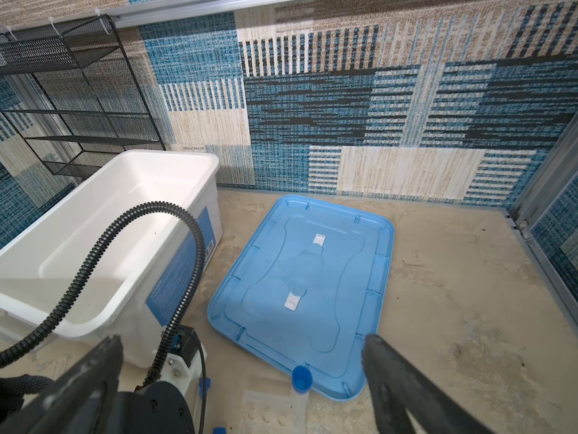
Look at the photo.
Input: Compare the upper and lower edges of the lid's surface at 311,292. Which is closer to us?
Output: The lower edge
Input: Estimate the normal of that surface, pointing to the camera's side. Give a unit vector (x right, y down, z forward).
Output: x=-0.02, y=-0.73, z=-0.69
